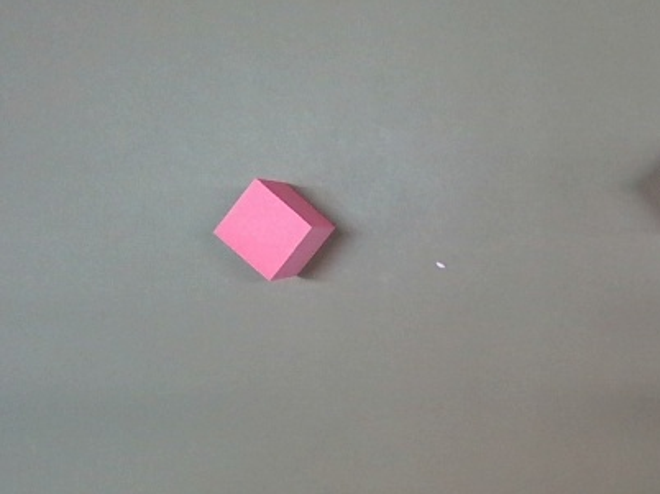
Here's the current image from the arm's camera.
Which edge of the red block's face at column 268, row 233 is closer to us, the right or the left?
right
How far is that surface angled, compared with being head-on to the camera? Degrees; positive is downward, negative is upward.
0
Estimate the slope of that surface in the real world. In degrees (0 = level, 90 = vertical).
1 deg
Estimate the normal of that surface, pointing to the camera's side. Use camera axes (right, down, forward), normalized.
x=-0.32, y=0.02, z=-0.95
